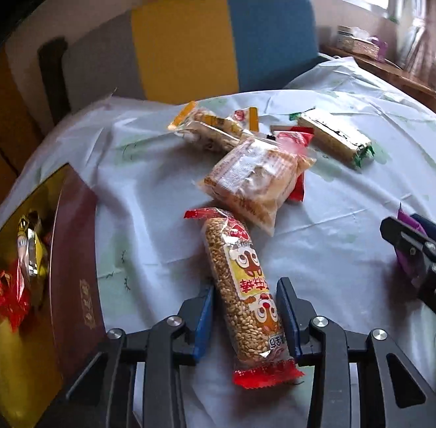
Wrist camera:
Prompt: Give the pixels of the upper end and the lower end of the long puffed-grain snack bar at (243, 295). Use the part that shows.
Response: (217, 203) and (272, 385)

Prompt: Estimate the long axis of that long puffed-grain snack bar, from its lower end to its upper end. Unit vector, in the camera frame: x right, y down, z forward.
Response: (-0.21, -0.79, 0.58)

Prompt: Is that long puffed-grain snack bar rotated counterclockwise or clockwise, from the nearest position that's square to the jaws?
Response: Counterclockwise.

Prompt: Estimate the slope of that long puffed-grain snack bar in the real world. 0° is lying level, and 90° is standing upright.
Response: 1 degree.

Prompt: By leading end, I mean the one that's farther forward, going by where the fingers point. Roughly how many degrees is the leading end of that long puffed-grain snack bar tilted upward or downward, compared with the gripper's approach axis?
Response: 44 degrees upward.

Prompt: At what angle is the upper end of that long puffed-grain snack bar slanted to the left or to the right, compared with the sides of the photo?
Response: 17 degrees to the left.

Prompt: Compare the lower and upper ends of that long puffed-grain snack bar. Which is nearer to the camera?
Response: The lower end.

